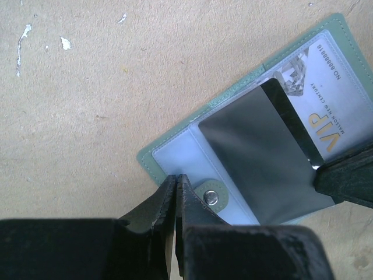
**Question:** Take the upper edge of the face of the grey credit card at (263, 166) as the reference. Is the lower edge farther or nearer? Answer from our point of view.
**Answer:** Farther

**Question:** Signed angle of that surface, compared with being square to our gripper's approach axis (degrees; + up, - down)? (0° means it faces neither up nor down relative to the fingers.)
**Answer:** 34

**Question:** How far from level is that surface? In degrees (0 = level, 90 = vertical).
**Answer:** 8°

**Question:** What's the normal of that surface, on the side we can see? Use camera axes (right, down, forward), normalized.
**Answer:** x=-0.04, y=0.22, z=-0.97

